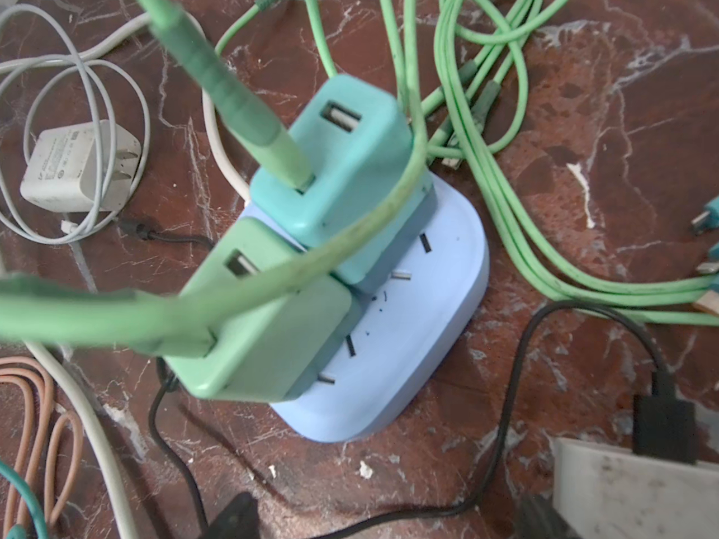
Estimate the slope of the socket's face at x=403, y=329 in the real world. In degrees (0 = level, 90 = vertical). 4 deg
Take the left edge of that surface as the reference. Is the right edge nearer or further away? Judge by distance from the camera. nearer
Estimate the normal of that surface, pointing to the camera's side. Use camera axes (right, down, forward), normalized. (-0.32, -0.27, -0.91)
